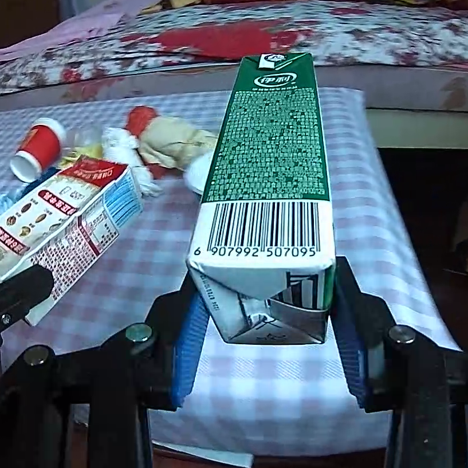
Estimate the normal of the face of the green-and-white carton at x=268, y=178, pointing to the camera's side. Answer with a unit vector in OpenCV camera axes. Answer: [-0.14, -0.61, -0.78]
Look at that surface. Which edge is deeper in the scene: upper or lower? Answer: The upper edge.
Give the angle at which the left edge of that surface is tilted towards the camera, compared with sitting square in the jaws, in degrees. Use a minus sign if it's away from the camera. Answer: -4
